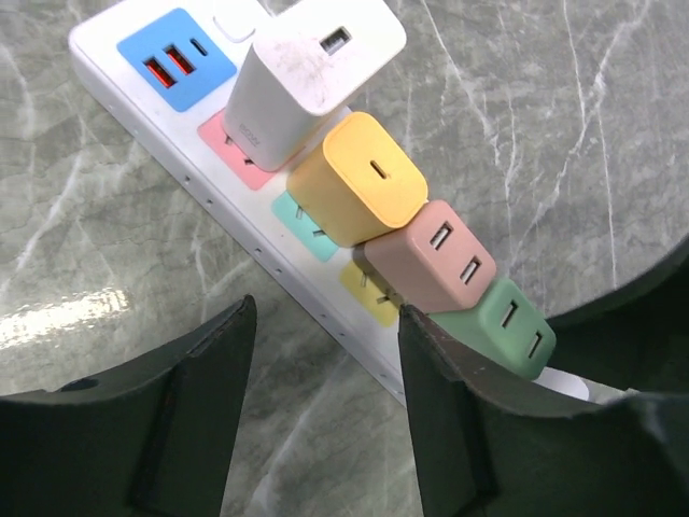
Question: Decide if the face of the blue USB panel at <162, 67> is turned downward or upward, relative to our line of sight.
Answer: up

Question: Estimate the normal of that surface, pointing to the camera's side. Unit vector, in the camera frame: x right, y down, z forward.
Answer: [0.42, -0.13, -0.90]

